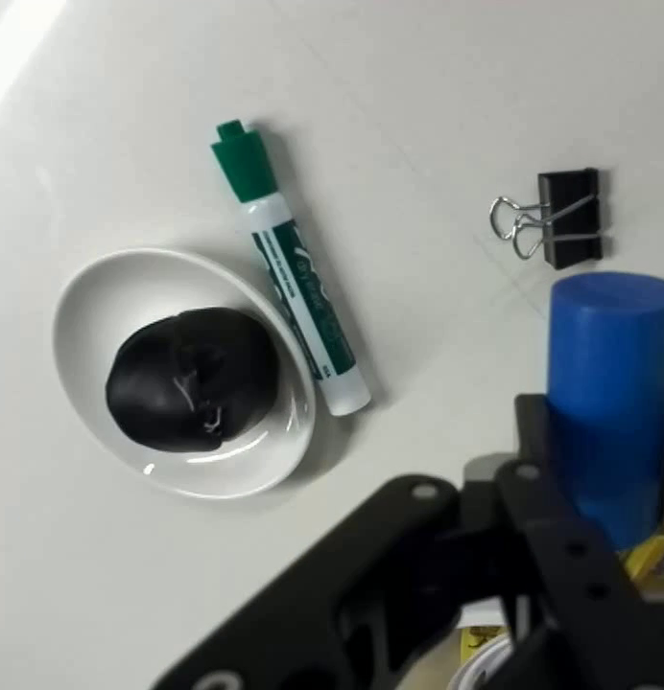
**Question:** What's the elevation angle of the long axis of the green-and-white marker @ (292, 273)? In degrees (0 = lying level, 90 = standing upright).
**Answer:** 2°

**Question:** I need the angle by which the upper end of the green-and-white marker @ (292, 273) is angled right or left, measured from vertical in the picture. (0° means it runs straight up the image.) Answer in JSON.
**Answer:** {"direction": "left", "degrees": 24}

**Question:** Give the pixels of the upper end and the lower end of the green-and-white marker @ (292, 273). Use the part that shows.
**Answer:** (226, 122) and (353, 412)

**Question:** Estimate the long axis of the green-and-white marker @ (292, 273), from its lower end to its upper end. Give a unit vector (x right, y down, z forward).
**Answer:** x=-0.38, y=-0.90, z=-0.23

